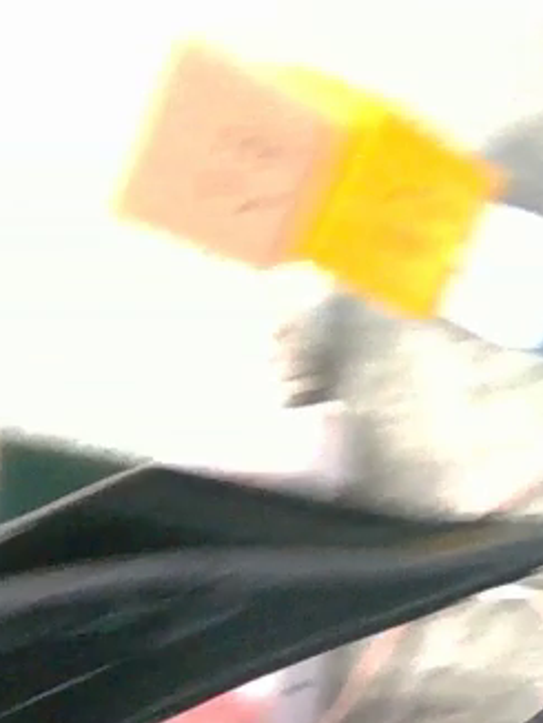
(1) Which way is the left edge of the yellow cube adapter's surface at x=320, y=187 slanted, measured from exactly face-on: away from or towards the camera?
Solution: towards
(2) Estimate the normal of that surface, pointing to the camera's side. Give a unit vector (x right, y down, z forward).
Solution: (0.42, 0.35, -0.83)
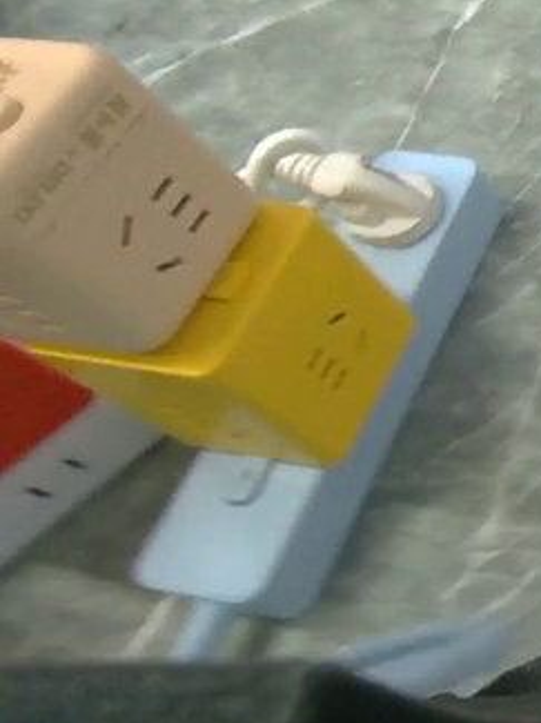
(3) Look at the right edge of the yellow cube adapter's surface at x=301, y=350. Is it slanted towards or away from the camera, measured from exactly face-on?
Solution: away
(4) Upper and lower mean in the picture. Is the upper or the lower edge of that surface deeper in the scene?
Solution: lower
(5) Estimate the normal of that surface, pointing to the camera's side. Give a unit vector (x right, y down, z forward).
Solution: (0.71, 0.19, -0.68)
